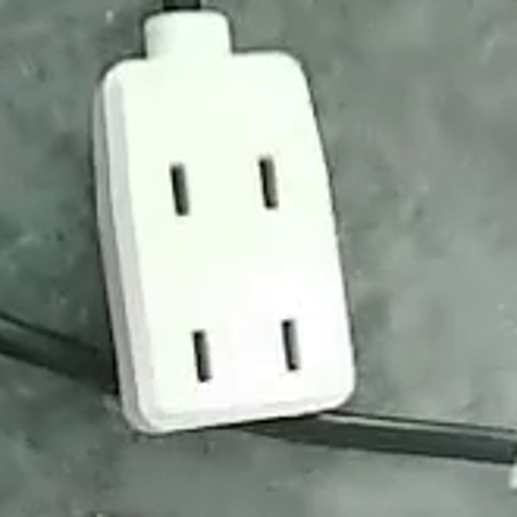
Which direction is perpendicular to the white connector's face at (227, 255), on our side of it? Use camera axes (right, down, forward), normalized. x=0.18, y=-0.18, z=-0.97
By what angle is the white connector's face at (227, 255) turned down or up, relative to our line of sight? 11° up
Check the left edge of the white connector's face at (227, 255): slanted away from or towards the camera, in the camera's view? towards
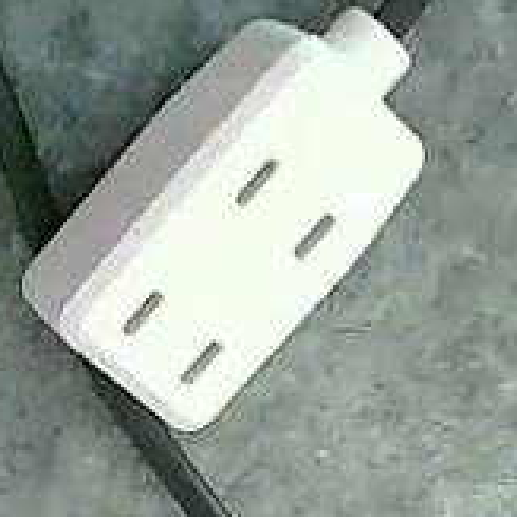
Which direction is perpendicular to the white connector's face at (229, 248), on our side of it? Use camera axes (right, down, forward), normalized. x=0.44, y=0.26, z=-0.86
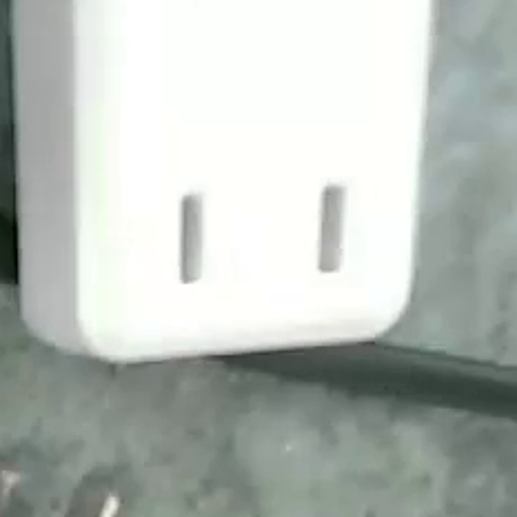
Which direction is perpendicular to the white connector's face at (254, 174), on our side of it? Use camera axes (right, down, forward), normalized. x=0.42, y=0.00, z=-0.91
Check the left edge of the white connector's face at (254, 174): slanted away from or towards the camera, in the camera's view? towards
